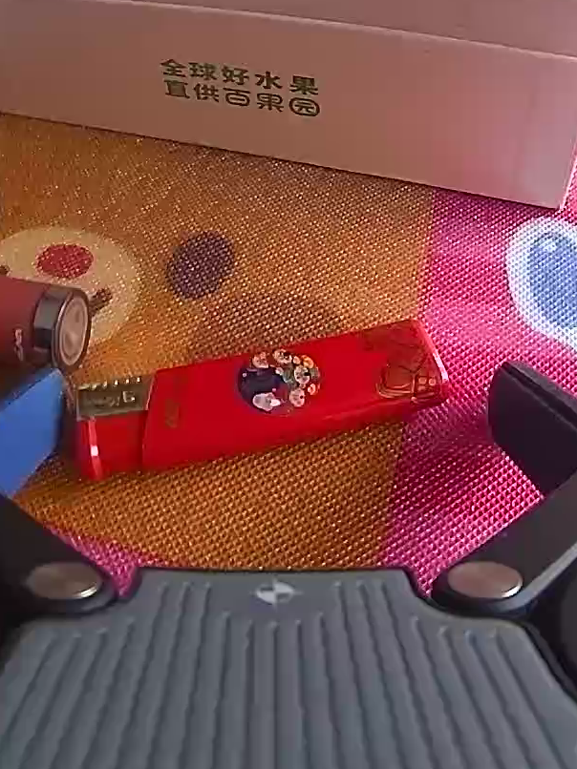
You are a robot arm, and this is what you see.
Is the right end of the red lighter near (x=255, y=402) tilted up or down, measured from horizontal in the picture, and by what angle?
13 deg up

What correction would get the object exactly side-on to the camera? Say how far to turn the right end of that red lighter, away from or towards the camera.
turn it 6 deg towards the camera

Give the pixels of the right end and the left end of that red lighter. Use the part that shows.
(x=440, y=356) and (x=69, y=440)

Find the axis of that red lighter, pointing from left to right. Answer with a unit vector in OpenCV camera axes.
(0.96, -0.23, 0.14)

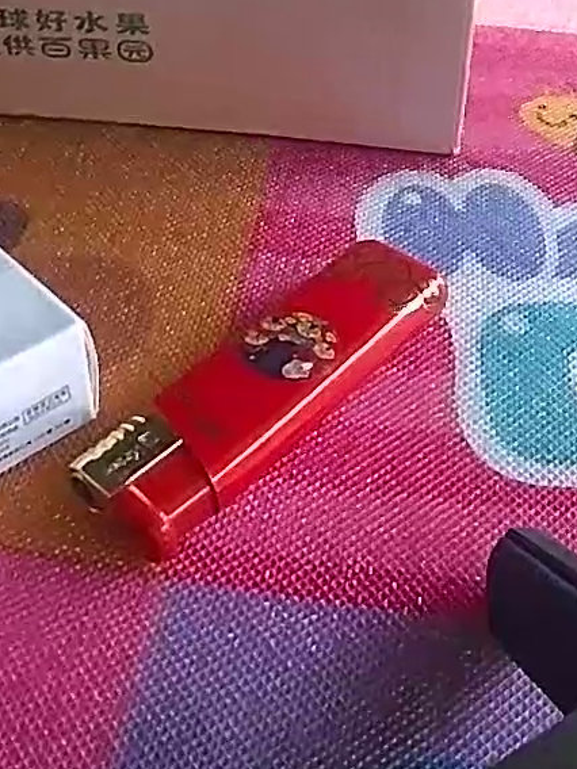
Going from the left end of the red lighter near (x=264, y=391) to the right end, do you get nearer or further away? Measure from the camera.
further away

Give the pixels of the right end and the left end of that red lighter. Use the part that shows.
(x=419, y=253) and (x=107, y=526)

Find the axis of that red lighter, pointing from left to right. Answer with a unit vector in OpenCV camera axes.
(0.62, -0.55, 0.56)

